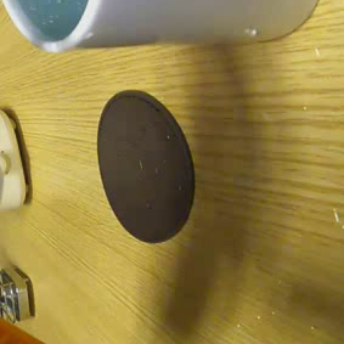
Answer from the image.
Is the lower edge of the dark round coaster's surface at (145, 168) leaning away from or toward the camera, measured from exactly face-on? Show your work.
Normal (right, down, forward): x=-0.75, y=0.17, z=-0.64
Result: away
